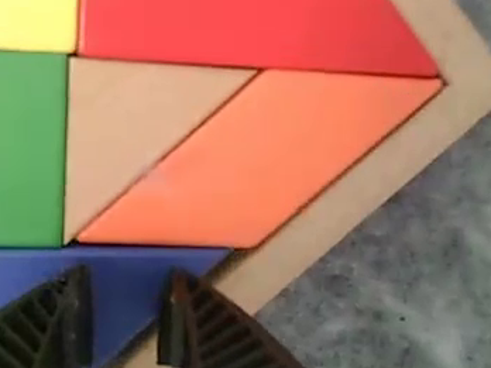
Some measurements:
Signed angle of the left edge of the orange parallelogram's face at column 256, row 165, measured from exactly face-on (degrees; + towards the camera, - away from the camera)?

17

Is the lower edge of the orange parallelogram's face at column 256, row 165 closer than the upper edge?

No

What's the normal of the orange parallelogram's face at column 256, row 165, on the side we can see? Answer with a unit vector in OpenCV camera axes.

[0.27, 0.24, -0.93]

